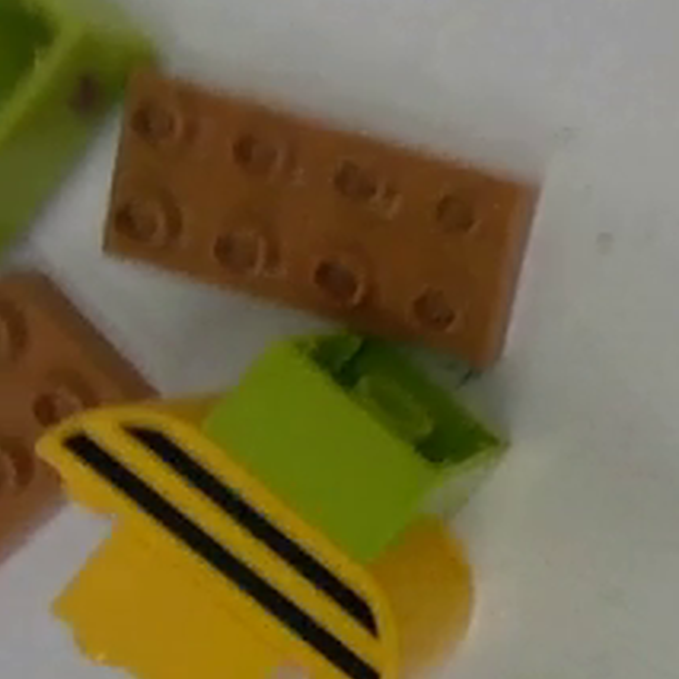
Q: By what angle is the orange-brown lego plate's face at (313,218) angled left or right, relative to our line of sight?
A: 26° left
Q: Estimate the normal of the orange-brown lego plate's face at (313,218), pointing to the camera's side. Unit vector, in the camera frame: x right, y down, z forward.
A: x=-0.43, y=0.07, z=-0.90
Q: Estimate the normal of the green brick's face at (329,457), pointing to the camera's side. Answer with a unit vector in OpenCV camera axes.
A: x=-0.43, y=0.06, z=-0.90
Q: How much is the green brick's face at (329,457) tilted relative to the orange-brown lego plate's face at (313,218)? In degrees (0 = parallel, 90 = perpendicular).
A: 0°
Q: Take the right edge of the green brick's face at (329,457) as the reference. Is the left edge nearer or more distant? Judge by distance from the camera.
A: more distant
